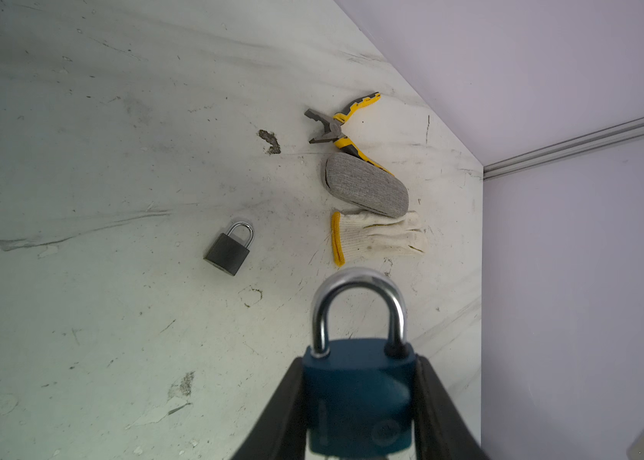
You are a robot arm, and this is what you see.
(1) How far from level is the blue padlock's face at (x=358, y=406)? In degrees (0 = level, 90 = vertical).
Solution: 43°.
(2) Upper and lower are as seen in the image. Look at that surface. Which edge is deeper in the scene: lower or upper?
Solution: The lower edge.
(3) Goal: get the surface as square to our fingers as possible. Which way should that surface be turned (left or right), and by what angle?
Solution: Turn it left by 1°.
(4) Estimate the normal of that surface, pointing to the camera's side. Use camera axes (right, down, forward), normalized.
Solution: (-0.12, 0.12, -0.99)
